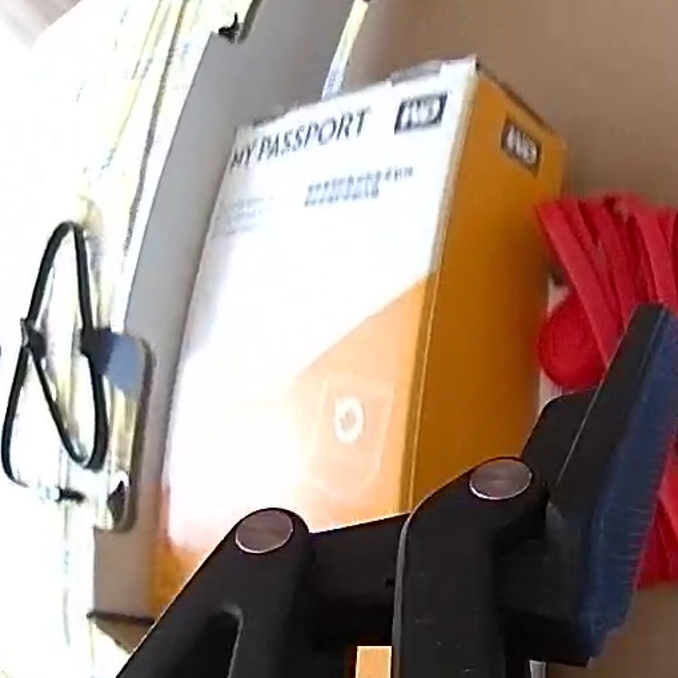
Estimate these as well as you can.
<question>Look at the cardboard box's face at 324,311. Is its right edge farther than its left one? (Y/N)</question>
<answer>N</answer>
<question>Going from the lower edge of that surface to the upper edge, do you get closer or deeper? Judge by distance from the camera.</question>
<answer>deeper</answer>
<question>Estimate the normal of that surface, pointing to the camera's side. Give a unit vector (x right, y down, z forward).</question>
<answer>[-0.74, -0.26, -0.62]</answer>
